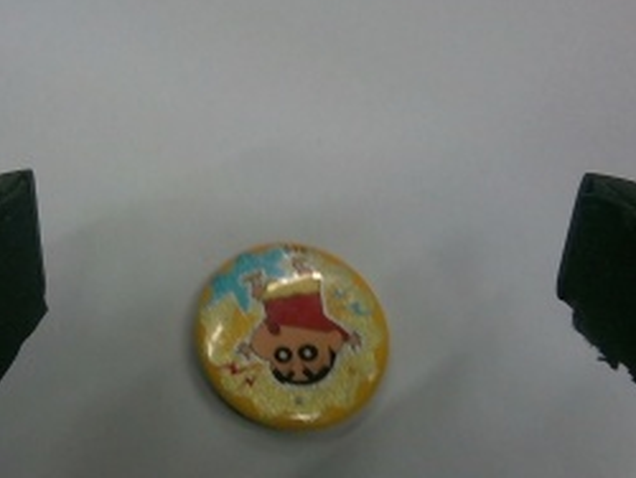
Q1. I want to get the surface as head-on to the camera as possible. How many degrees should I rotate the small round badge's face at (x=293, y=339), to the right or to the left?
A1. Turn it 11 degrees left

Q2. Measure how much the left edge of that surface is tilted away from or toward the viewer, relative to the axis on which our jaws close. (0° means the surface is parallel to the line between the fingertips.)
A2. 6 degrees toward

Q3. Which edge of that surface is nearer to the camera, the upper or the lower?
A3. Lower

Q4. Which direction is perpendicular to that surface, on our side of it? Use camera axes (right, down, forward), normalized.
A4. (0.21, -0.51, -0.83)

